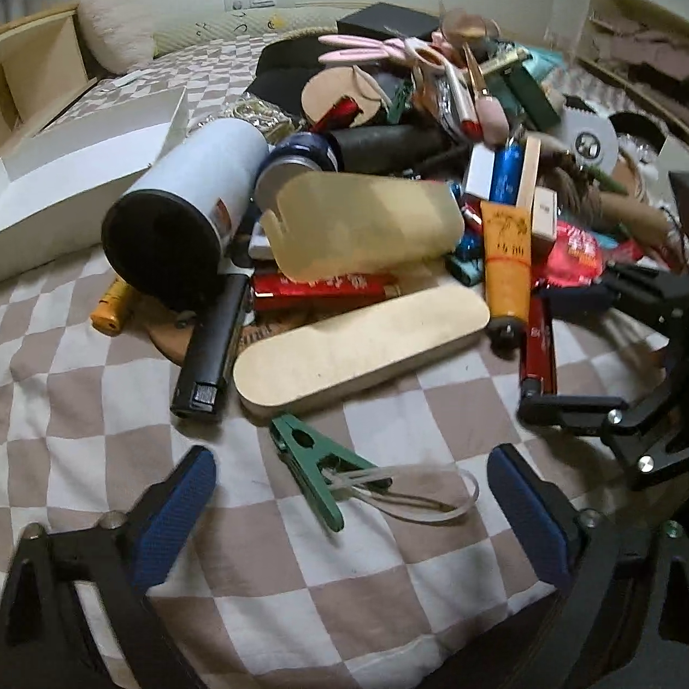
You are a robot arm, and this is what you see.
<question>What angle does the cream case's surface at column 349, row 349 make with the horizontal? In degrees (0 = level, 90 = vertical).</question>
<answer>2°</answer>
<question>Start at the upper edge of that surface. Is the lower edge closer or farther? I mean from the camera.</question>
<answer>Closer</answer>
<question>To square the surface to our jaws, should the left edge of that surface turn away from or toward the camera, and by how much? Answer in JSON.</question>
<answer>{"turn": "away", "degrees": 4}</answer>
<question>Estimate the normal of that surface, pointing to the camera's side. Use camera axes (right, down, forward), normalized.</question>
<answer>x=0.07, y=-0.52, z=-0.85</answer>
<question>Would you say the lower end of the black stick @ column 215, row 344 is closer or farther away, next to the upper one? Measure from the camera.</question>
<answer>Closer</answer>
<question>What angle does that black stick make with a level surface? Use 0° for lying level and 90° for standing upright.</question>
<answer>4°</answer>
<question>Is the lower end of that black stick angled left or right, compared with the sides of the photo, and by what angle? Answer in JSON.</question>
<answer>{"direction": "left", "degrees": 21}</answer>
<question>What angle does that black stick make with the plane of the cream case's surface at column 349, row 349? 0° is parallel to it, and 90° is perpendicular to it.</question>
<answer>2°</answer>
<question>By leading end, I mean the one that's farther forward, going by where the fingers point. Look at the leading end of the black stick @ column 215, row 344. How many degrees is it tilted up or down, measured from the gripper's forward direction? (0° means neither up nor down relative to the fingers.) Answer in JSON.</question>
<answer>{"direction": "up", "degrees": 42}</answer>
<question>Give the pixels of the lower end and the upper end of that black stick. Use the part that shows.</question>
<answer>column 189, row 420 and column 247, row 270</answer>
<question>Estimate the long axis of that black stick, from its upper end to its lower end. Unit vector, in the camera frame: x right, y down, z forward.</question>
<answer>x=-0.13, y=0.82, z=-0.57</answer>
